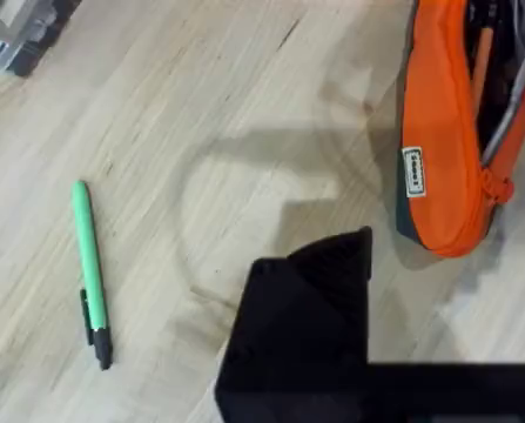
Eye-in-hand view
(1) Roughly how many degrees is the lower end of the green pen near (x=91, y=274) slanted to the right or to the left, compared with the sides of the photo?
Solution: 7 degrees to the right
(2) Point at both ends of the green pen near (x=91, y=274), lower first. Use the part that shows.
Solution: (x=103, y=370) and (x=79, y=181)
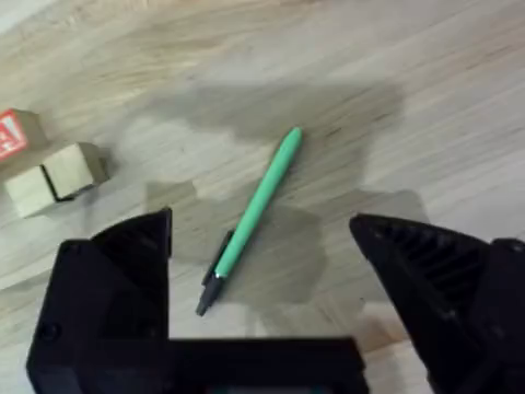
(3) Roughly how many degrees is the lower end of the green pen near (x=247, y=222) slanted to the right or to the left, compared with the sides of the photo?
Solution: 29 degrees to the left
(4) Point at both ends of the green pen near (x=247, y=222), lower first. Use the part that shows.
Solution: (x=196, y=313) and (x=300, y=129)
